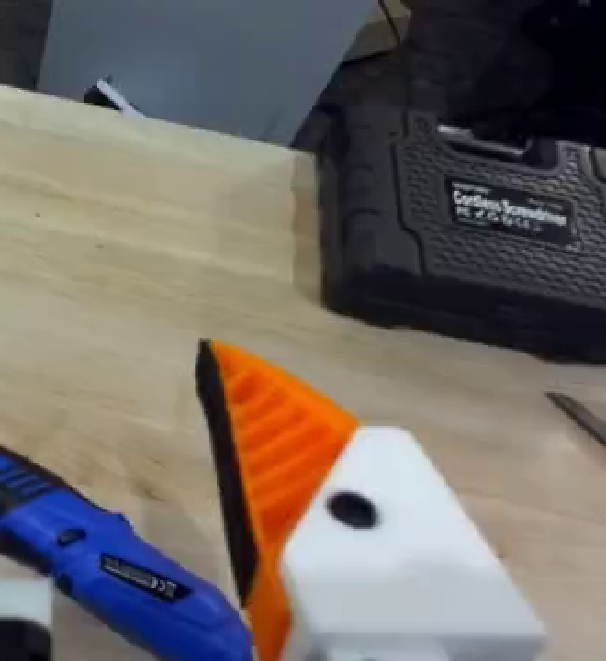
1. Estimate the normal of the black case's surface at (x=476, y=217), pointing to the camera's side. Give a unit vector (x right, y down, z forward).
x=0.42, y=-0.42, z=-0.80
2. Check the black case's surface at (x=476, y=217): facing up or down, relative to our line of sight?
up
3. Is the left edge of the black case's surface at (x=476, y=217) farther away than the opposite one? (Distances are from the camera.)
no
